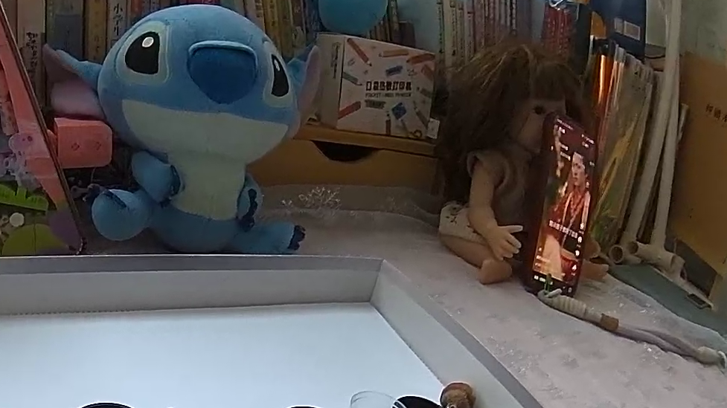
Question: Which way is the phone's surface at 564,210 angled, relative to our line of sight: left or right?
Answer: right

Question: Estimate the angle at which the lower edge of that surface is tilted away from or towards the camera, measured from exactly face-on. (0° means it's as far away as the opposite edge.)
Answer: 4 deg away

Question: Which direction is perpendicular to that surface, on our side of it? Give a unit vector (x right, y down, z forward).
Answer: (0.48, 0.02, -0.88)

